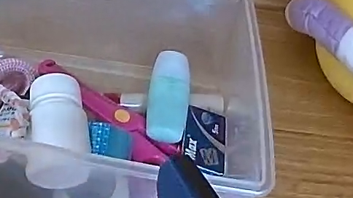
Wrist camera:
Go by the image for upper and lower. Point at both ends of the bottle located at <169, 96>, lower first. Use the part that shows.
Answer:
<165, 143> and <171, 50>
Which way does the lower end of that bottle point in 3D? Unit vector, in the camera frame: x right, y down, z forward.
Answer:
[-0.03, 0.72, -0.69]
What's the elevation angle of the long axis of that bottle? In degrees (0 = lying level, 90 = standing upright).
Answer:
4°
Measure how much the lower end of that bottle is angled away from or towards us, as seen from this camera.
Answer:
towards by 44°
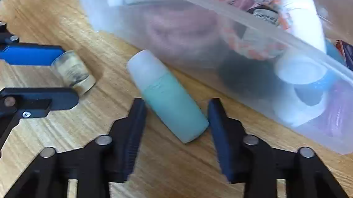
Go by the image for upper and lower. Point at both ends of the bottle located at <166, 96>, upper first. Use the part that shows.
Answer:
<135, 54> and <197, 136>
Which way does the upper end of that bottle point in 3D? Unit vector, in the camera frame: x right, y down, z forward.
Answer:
[-0.60, -0.78, 0.15]
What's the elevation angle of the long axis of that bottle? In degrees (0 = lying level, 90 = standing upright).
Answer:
10°
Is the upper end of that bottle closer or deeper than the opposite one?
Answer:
deeper
